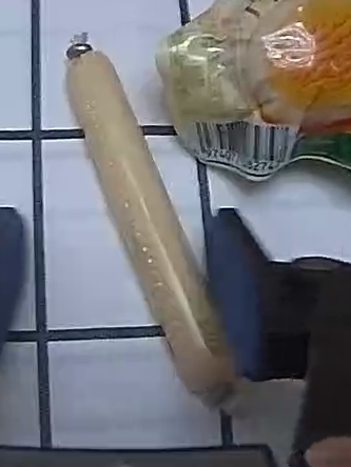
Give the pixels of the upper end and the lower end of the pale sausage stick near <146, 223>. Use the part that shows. <74, 38> and <220, 405>
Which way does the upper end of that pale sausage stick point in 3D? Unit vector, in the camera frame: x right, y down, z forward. [-0.37, -0.90, 0.23]
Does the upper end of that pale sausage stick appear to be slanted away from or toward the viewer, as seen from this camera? away from the viewer
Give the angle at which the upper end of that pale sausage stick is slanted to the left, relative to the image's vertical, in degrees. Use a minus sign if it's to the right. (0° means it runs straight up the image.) 22
